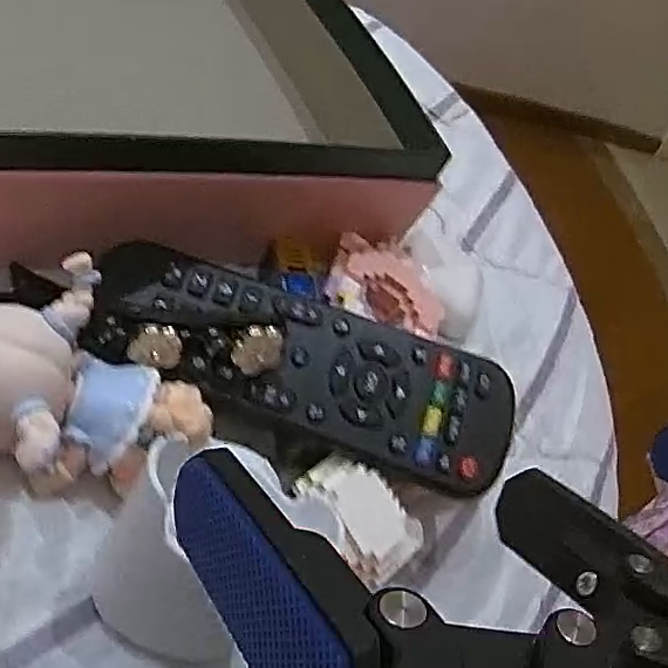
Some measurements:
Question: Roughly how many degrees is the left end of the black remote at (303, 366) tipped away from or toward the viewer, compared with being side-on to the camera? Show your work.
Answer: Ends: left (92, 277); right (506, 457)
Axis, right to left (right, down, forward): x=-0.92, y=-0.38, z=-0.15
Result: 8° toward

